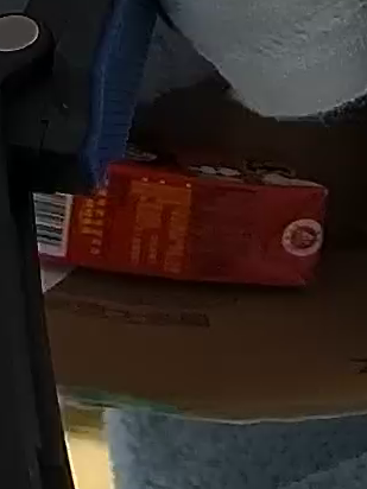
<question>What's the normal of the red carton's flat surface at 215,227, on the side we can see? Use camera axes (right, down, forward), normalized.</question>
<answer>x=0.05, y=0.40, z=-0.91</answer>
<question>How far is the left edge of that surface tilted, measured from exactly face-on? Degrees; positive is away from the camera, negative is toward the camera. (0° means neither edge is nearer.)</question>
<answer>-6</answer>
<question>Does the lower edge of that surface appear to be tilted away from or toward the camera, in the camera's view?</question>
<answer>Away</answer>
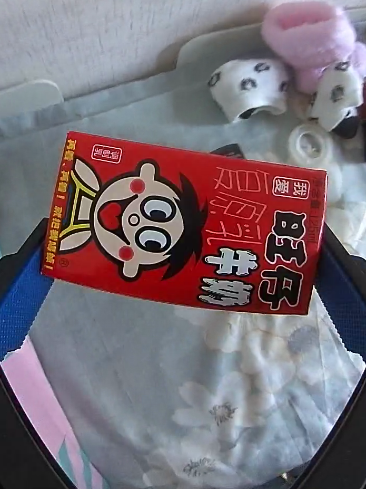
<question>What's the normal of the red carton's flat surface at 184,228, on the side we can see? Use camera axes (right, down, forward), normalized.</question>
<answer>x=0.00, y=0.03, z=-1.00</answer>
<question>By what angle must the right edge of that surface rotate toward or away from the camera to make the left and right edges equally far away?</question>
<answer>0 degrees</answer>
